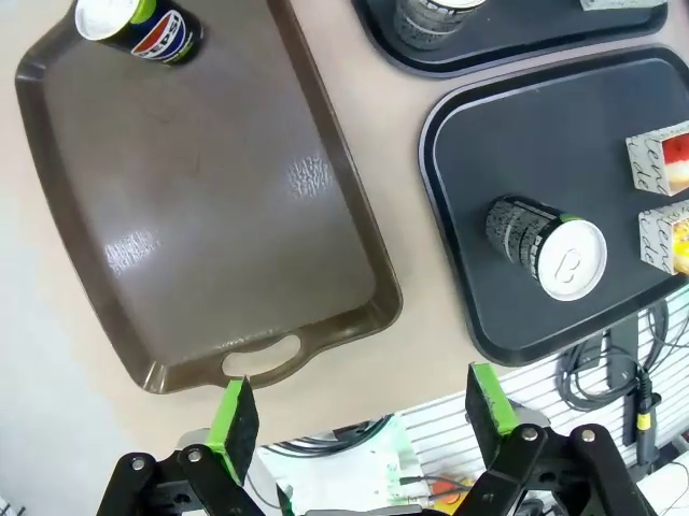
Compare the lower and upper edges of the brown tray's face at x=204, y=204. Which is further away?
The lower edge.
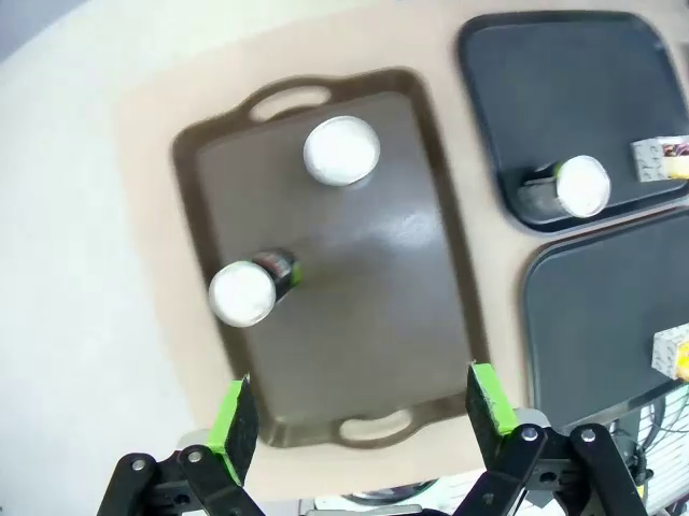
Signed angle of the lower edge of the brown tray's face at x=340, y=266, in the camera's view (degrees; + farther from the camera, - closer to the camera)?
9
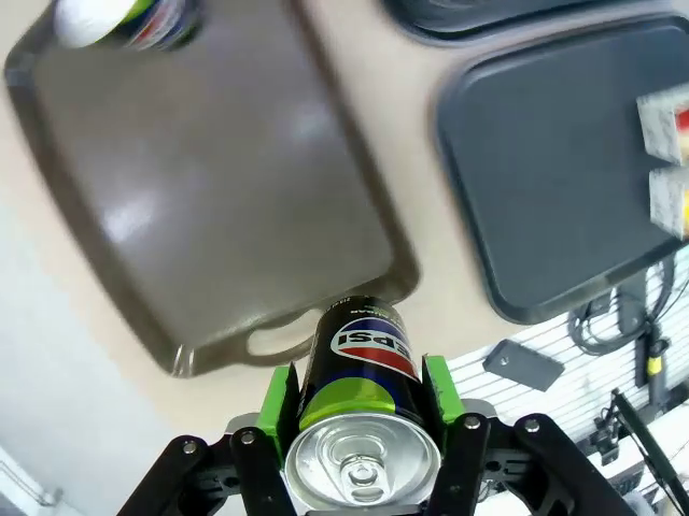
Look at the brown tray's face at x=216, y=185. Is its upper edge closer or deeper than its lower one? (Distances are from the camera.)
Closer.
